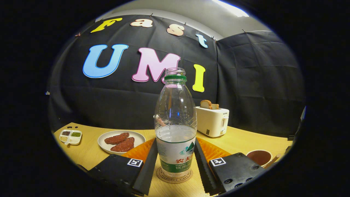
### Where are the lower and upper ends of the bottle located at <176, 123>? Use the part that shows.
<177, 178> and <175, 67>

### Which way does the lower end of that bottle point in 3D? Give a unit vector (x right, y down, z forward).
x=0.01, y=0.99, z=-0.12

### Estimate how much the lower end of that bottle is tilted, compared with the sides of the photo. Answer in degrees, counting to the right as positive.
1

